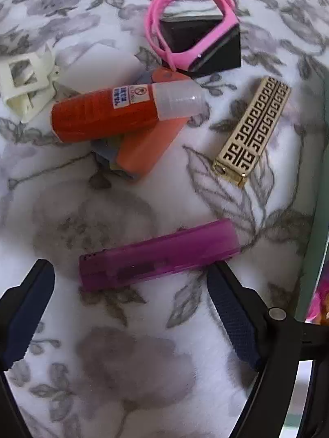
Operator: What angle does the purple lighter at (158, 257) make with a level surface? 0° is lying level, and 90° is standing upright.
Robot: 1°.
